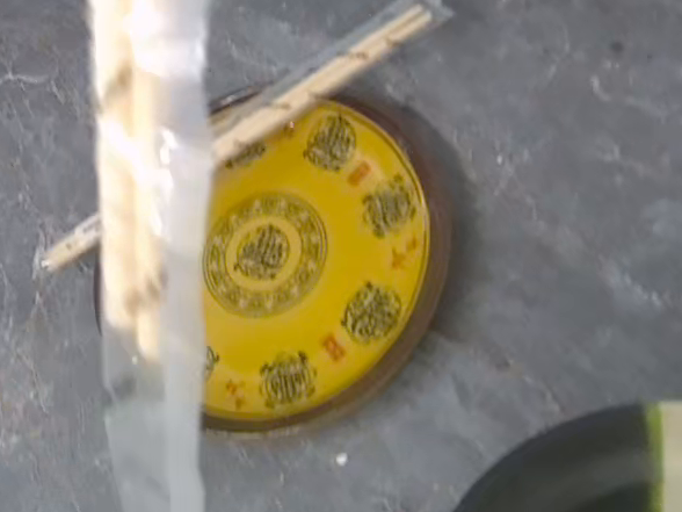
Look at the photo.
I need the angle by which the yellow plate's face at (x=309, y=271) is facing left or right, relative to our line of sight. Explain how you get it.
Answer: Normal (right, down, forward): [-0.27, -0.44, -0.85]
Result: Left by 20°
